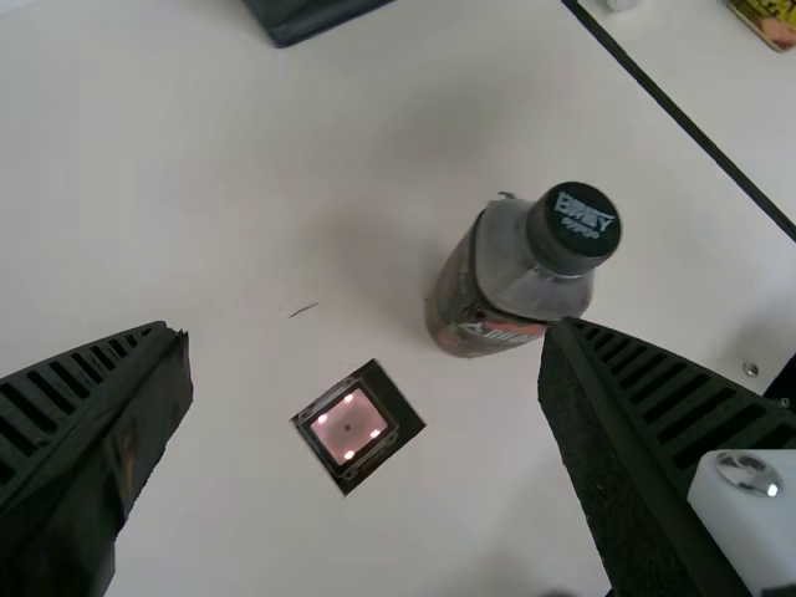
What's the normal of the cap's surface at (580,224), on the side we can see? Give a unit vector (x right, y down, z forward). x=0.15, y=-0.30, z=-0.94
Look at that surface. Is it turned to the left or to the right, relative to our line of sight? Right.
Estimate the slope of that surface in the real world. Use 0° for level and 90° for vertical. 3 deg.
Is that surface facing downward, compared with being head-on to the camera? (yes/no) No.
